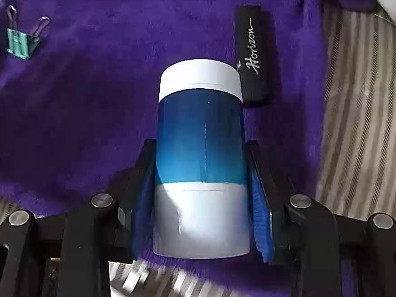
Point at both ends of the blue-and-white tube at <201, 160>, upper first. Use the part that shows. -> <201, 58> and <201, 260>
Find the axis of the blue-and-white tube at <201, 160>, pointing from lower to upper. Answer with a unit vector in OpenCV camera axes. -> (0.00, -0.96, 0.27)
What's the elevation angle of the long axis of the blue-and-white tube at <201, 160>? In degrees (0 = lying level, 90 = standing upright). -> 0 deg
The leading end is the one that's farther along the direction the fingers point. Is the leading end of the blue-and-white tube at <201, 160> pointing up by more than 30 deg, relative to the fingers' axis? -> Yes
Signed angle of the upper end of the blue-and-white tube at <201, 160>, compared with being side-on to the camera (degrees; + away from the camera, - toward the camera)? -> 15
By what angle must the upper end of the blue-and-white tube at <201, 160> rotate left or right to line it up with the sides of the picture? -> 0 deg
